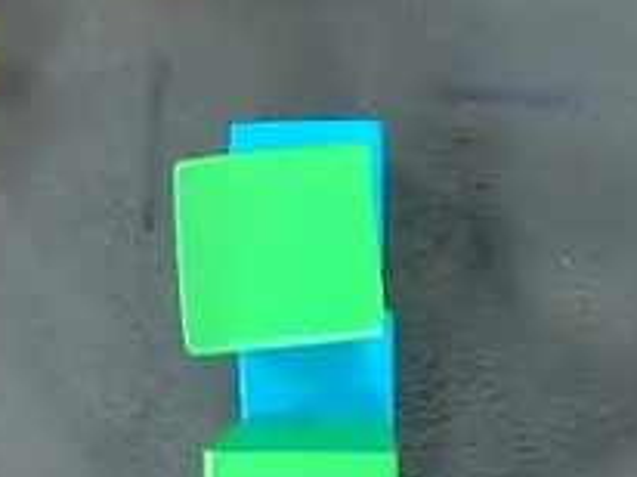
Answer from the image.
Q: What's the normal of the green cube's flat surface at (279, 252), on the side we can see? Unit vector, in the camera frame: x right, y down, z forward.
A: (-0.07, -0.09, -0.99)
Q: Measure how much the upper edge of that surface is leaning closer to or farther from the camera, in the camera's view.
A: farther from the camera by 4 degrees
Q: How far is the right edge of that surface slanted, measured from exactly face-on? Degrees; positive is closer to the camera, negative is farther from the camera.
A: 7
